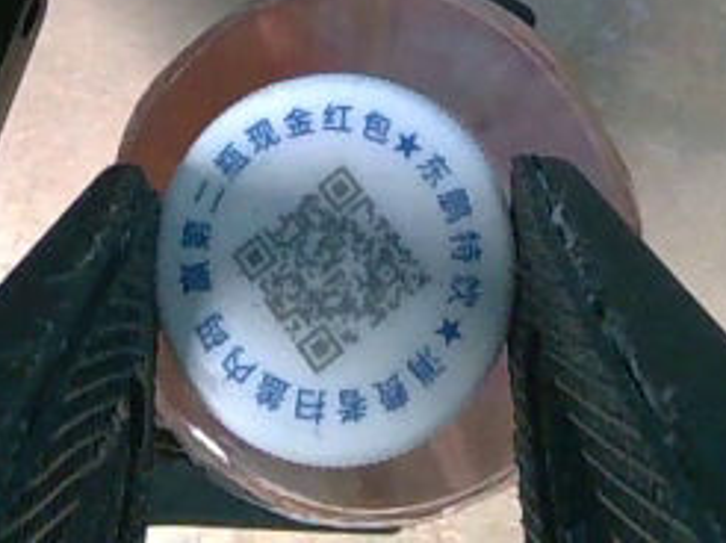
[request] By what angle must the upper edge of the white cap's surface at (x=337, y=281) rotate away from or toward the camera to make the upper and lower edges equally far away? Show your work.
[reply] Normal (right, down, forward): (0.02, 0.12, -0.99)
Result: turn it 7 deg away from the camera
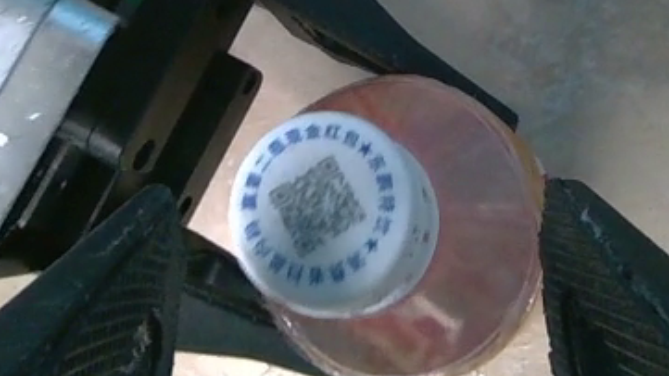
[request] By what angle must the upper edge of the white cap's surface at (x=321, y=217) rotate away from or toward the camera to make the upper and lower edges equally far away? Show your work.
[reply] Normal (right, down, forward): (-0.25, -0.07, -0.97)
Result: turn it 2 deg toward the camera
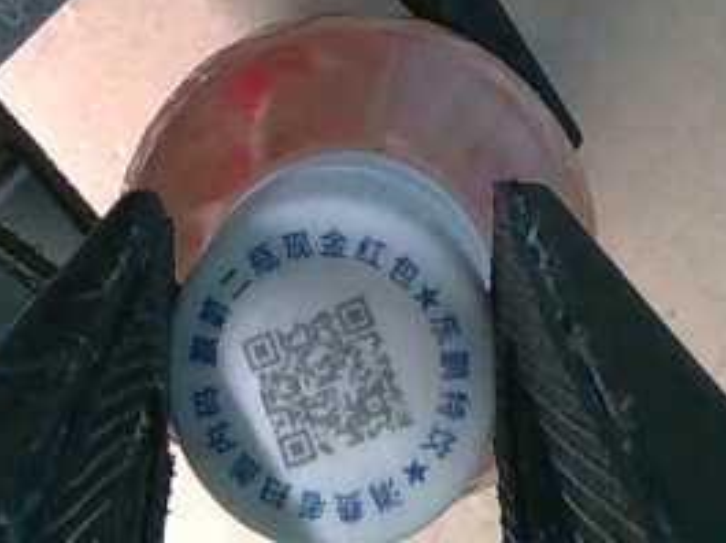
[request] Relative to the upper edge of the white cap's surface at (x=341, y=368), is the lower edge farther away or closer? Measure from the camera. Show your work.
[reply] Normal (right, down, forward): (-0.04, 0.20, -0.98)
Result: farther away
